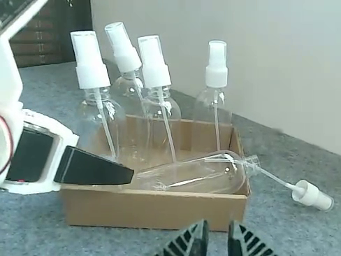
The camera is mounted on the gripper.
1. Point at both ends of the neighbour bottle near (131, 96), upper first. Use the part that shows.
(120, 22) and (141, 163)
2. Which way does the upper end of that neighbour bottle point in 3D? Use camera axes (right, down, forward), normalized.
(-0.03, -0.77, -0.64)
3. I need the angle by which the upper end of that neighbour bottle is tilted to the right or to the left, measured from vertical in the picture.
left by 9 degrees
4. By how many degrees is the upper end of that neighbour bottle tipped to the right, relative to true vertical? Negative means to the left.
-5
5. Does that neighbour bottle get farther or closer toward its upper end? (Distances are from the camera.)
closer
